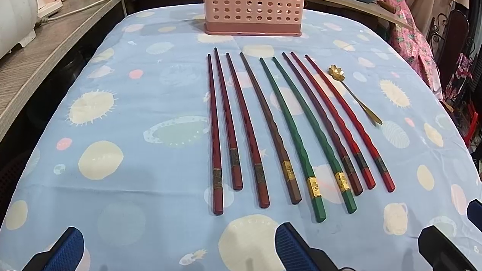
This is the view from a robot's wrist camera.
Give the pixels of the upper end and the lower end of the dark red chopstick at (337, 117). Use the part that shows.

(291, 52) and (372, 188)

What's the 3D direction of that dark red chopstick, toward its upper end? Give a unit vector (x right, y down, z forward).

[-0.19, -0.73, 0.65]

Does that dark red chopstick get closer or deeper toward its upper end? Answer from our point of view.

deeper

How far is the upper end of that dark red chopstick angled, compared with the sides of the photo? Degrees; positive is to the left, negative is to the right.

31

